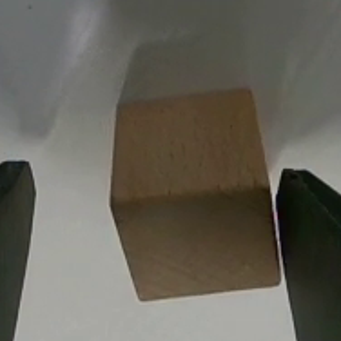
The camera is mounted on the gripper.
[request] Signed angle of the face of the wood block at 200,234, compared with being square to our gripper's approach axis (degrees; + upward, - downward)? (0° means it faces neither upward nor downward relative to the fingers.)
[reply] 16
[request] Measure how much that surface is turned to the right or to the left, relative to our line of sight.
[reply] 4 degrees right.
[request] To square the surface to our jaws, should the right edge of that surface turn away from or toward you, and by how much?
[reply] 0 degrees.
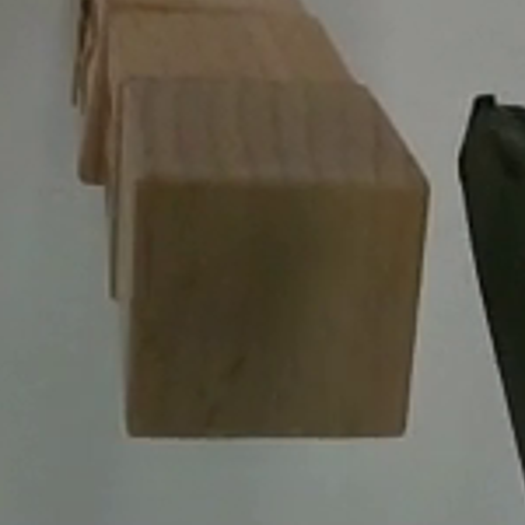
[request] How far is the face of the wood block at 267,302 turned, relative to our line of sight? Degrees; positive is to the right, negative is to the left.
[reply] 9
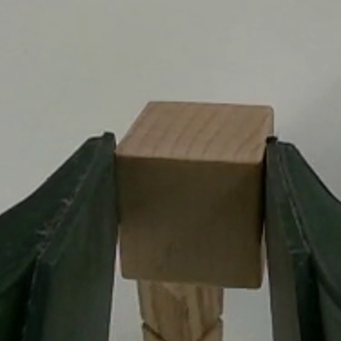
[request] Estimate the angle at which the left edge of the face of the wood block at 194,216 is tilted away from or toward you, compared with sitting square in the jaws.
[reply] 6 degrees away.
